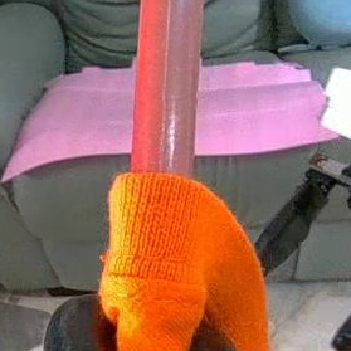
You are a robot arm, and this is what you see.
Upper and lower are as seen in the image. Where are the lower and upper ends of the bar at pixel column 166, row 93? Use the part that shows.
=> column 160, row 175 and column 174, row 0
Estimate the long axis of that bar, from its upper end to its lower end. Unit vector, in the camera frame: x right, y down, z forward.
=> x=-0.06, y=0.94, z=-0.33
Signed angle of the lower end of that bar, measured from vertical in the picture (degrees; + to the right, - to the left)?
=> -4
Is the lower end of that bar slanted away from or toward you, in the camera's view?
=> toward
